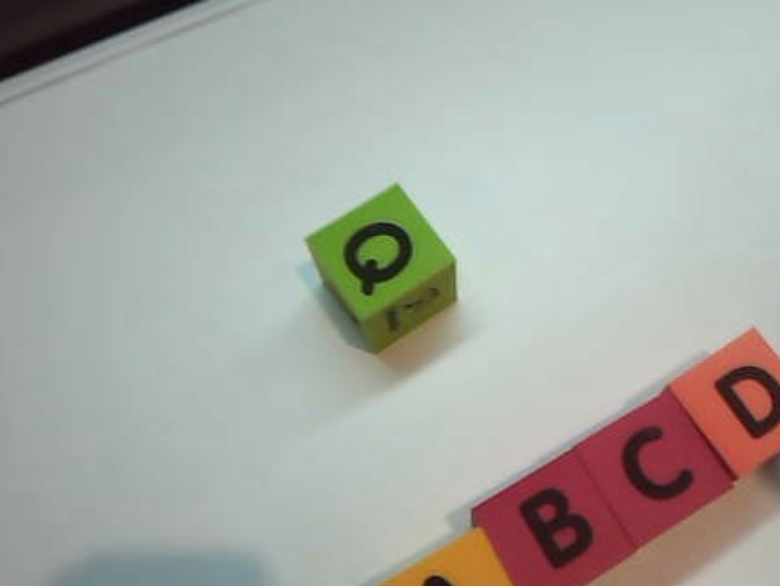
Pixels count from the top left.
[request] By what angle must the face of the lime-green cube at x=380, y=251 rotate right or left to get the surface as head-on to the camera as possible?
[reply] turn it right by 7°
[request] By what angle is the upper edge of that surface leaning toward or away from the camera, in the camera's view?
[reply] away by 25°
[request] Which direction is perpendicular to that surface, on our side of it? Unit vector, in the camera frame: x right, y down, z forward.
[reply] x=-0.10, y=-0.37, z=-0.92
